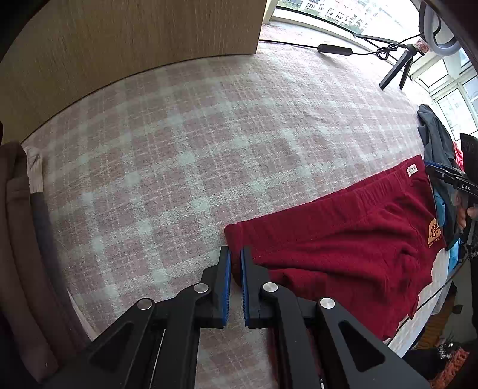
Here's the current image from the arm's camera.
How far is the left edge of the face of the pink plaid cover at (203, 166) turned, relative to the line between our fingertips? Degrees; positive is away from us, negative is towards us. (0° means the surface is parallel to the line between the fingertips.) -10
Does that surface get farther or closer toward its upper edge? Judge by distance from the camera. Farther.
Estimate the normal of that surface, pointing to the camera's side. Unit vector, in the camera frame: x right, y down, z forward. (0.20, -0.22, -0.95)
